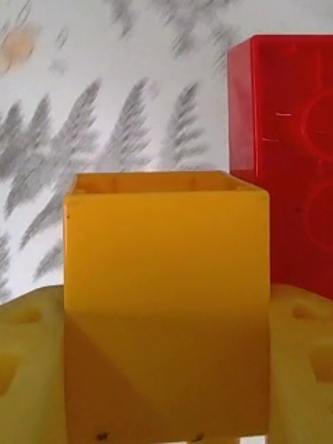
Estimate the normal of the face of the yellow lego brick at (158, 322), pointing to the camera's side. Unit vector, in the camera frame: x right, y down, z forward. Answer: x=0.07, y=0.16, z=-0.98
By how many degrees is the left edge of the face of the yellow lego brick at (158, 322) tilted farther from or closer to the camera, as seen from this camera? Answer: 3 degrees closer
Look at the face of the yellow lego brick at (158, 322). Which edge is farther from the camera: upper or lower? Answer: lower
